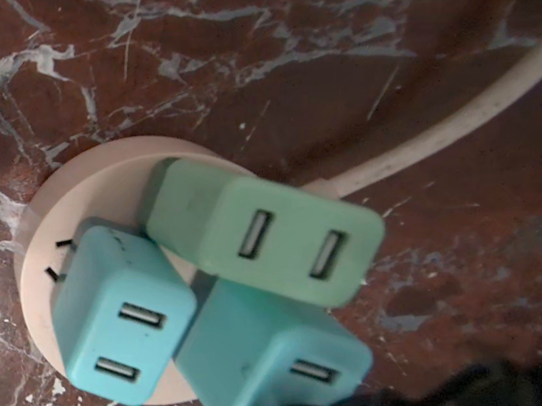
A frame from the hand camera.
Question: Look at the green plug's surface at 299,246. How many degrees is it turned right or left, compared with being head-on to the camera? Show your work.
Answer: Normal (right, down, forward): (0.52, 0.22, -0.83)
Result: 34 degrees right

